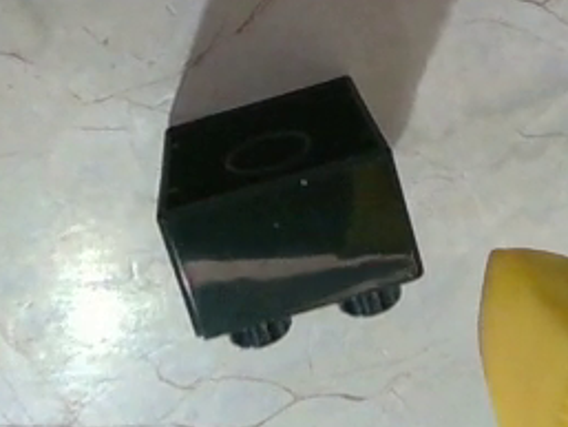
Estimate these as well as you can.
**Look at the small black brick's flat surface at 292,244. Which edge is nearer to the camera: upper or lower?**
Upper.

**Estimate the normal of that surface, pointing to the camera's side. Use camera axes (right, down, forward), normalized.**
x=0.05, y=0.36, z=-0.93

